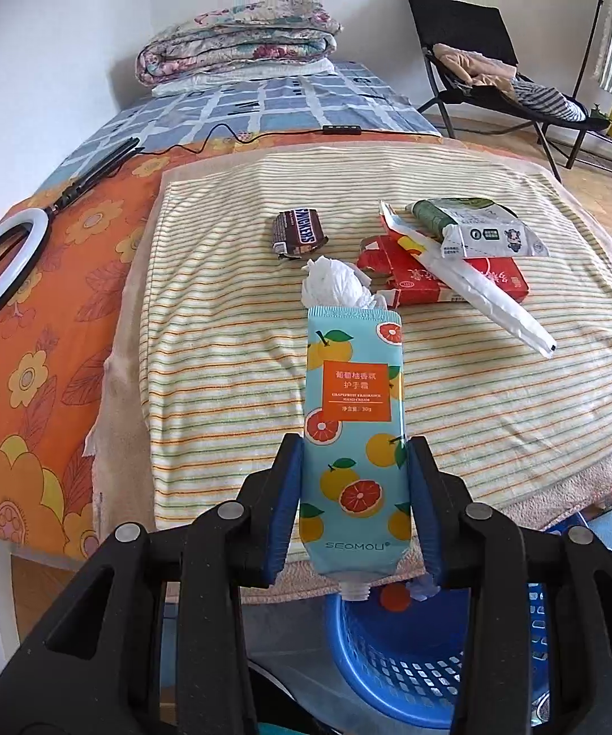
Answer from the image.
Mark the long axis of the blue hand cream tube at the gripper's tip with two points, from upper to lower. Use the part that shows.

354,305 and 355,600

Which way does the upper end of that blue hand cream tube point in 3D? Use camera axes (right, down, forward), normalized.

[0.05, -0.91, 0.40]

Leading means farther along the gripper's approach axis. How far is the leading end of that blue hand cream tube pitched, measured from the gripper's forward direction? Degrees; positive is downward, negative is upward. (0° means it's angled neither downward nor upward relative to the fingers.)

-49

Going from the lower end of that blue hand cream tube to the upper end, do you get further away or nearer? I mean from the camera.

Further away

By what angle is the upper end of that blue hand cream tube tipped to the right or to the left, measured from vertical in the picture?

0°

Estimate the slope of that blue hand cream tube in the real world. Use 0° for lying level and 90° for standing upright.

7°

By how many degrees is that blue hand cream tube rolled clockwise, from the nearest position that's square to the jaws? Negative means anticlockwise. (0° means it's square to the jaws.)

0

